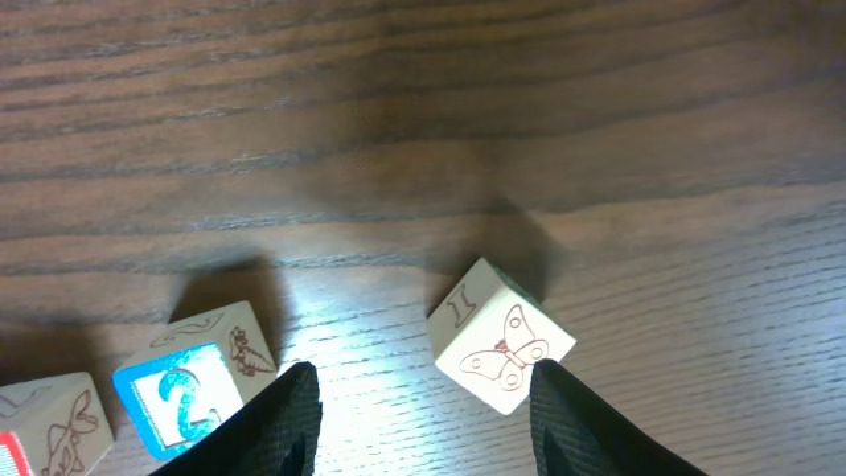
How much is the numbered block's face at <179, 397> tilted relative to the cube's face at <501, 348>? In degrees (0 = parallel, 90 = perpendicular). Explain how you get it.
Normal (right, down, forward): [0.11, 0.18, -0.98]
Other normal: [0.09, 0.21, -0.97]
Result: 2 degrees
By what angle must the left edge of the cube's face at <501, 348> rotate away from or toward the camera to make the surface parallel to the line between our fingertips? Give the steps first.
Normal (right, down, forward): [0.09, 0.21, -0.97]
Line between the fingertips: [1.00, 0.01, 0.00]
Result: Turn it away from the camera by 5 degrees
